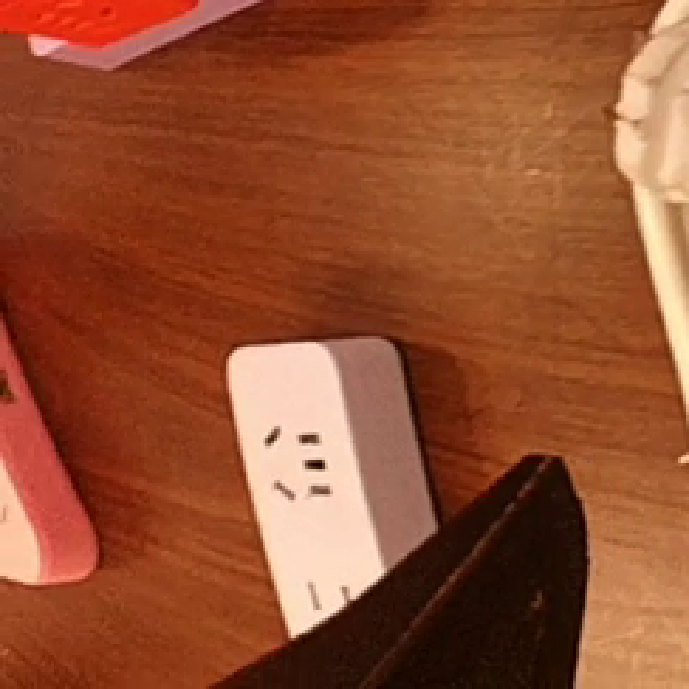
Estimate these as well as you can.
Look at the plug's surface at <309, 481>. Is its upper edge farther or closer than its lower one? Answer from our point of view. Closer
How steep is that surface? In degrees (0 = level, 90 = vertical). 1°
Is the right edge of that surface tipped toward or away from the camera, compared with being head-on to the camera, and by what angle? 48° toward
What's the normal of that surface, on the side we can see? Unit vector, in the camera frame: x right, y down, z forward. (-0.71, 0.12, -0.70)
